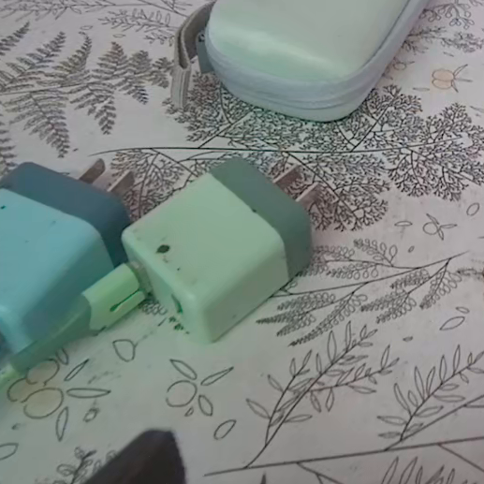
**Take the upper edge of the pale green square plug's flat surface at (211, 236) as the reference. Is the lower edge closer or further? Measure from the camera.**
Closer

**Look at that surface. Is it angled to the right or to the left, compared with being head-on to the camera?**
Left

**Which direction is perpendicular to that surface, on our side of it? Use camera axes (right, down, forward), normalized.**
(-0.15, -0.60, -0.79)

